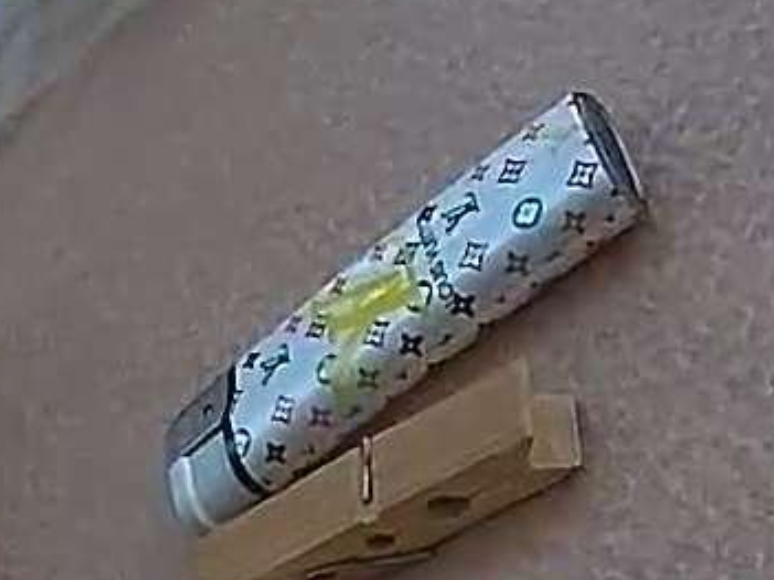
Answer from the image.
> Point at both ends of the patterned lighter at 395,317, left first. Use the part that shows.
175,510 and 625,135
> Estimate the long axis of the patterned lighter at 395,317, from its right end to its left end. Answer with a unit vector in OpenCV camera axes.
(-0.71, 0.60, 0.36)
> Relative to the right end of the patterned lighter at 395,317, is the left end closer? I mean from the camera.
no
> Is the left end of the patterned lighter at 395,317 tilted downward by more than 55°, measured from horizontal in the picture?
no
